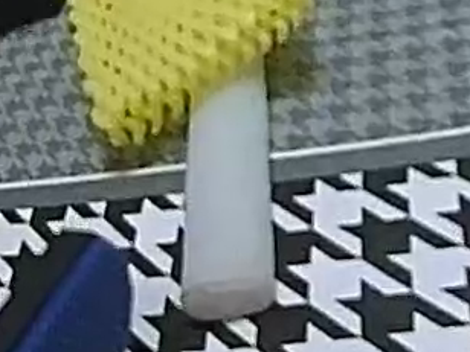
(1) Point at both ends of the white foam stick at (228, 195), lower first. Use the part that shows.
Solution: (232, 320) and (228, 69)
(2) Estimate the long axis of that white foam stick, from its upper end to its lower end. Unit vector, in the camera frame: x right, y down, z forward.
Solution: x=0.00, y=0.71, z=-0.70
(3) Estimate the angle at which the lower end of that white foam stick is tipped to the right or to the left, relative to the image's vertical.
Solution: 1 deg to the right.
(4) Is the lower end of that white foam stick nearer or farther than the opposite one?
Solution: Nearer.
